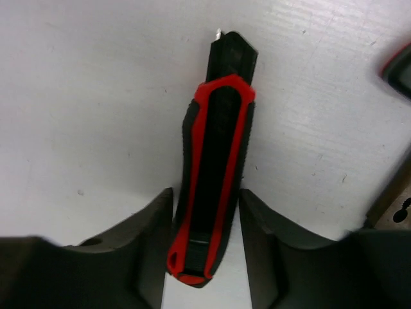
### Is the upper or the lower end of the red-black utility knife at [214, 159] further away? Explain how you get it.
Ends: lower [193, 286]; upper [236, 32]
Axis, upper to lower (right, down, forward): (-0.13, 0.90, 0.42)
Result: lower

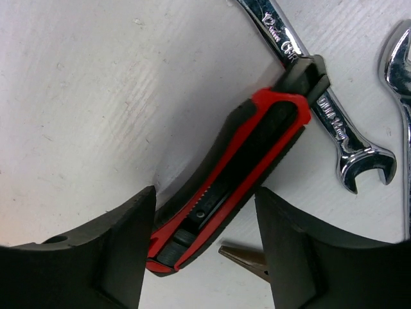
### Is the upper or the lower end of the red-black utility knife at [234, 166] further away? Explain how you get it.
Ends: lower [150, 270]; upper [321, 57]
Axis, upper to lower (right, down, forward): (-0.55, 0.75, 0.37)
Result: lower

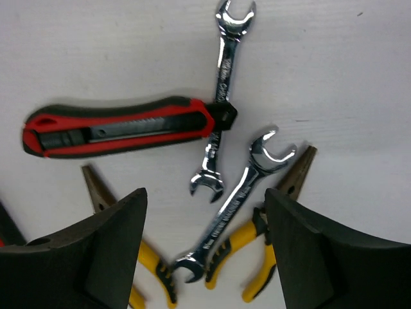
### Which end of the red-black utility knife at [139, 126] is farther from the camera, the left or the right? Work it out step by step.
Ends: left [22, 141]; right [236, 113]
Axis, right to left (right, down, forward): (-0.99, 0.11, 0.10)
Result: left

